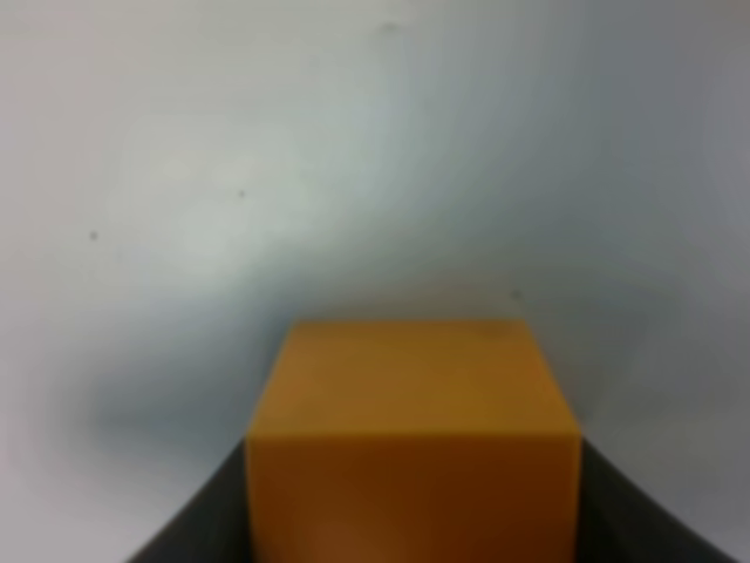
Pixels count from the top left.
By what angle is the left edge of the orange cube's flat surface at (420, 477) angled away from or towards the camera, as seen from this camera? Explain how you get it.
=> Normal (right, down, forward): x=0.01, y=0.21, z=-0.98
Result: towards the camera by 4°
